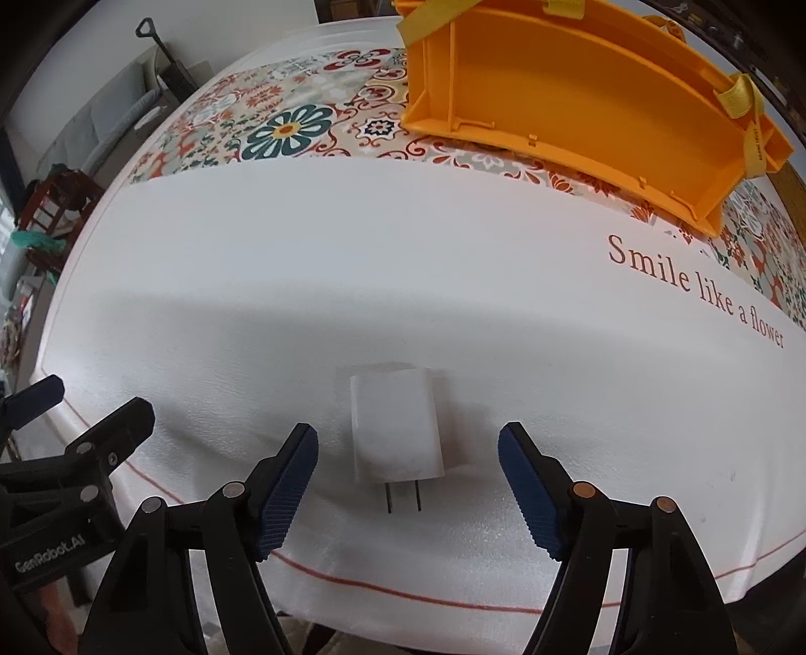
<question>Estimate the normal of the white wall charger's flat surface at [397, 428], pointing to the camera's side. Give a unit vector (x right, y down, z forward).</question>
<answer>x=-0.08, y=-0.36, z=-0.93</answer>
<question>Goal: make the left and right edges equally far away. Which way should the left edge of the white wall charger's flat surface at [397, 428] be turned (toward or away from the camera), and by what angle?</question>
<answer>turn it toward the camera by 6 degrees</answer>
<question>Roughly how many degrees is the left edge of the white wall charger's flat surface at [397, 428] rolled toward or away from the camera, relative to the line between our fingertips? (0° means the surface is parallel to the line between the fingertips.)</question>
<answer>away by 4 degrees</answer>
